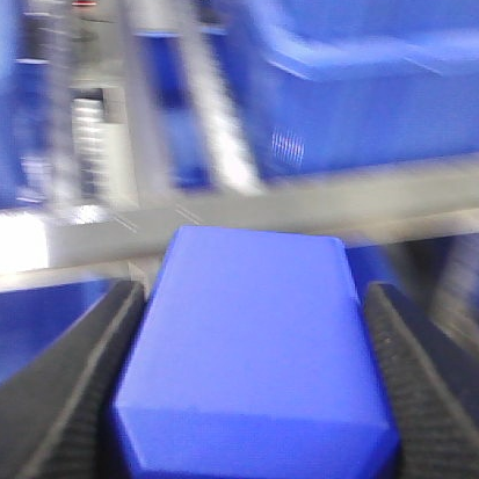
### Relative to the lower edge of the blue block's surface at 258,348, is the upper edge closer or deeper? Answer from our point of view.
deeper

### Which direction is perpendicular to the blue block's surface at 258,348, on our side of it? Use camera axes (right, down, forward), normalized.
x=0.05, y=-0.89, z=-0.45

